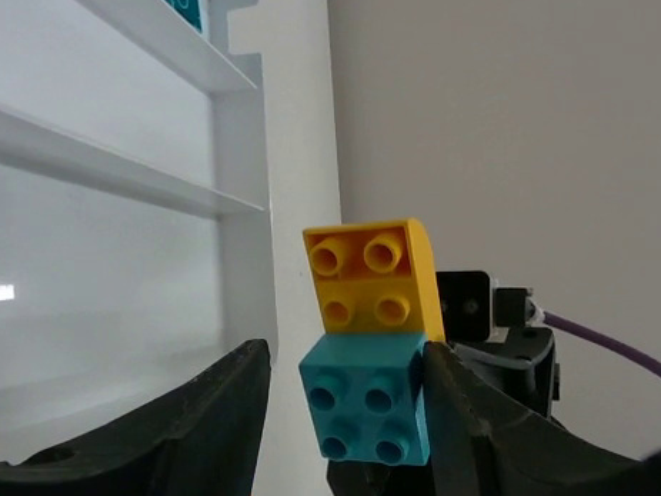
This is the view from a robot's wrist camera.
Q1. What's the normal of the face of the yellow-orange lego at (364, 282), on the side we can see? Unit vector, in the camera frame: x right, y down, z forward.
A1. (-0.36, 0.22, -0.91)

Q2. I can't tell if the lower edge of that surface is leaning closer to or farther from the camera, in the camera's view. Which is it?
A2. farther from the camera

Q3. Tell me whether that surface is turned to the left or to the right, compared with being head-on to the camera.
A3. to the left

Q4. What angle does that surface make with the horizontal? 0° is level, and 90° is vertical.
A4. 83 deg

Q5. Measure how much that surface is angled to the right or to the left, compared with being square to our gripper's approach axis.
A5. to the left by 20 deg

